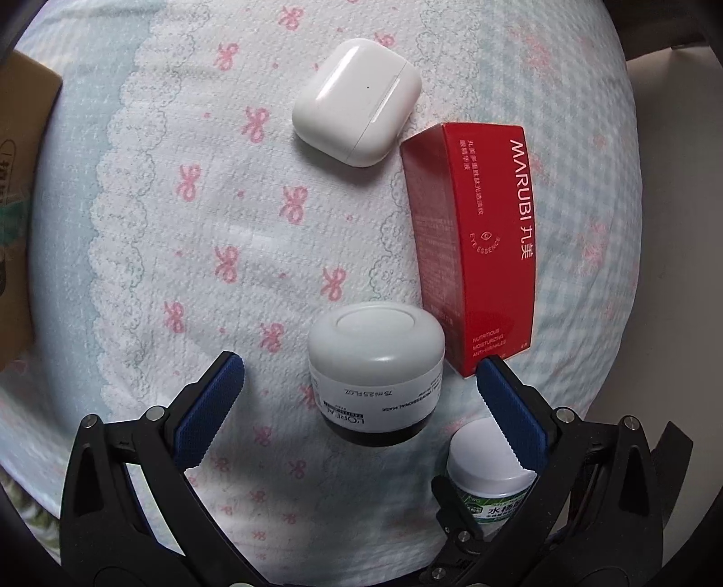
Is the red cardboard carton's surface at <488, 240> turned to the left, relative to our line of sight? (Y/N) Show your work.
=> Normal (right, down, forward): [0.19, 0.30, -0.94]
Result: N
